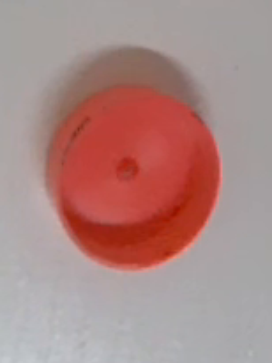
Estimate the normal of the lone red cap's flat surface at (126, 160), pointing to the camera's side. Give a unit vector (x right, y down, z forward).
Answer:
x=0.31, y=0.31, z=-0.90
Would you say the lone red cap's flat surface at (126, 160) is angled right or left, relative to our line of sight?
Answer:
right
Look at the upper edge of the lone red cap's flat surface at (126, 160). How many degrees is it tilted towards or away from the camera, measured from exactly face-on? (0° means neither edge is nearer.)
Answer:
18° towards the camera
